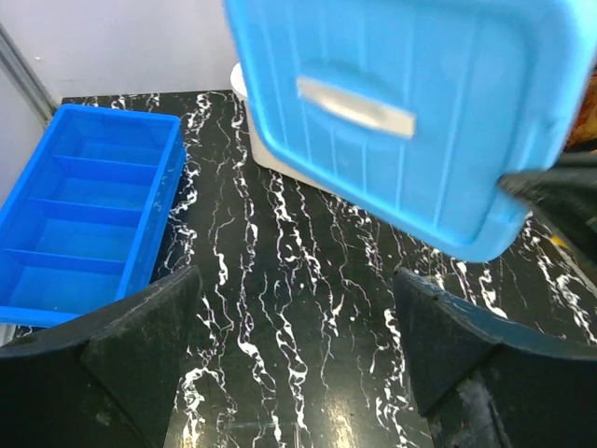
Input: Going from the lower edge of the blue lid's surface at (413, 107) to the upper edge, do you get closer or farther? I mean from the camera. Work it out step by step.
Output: Normal (right, down, forward): x=-0.65, y=0.62, z=-0.45
Result: Closer
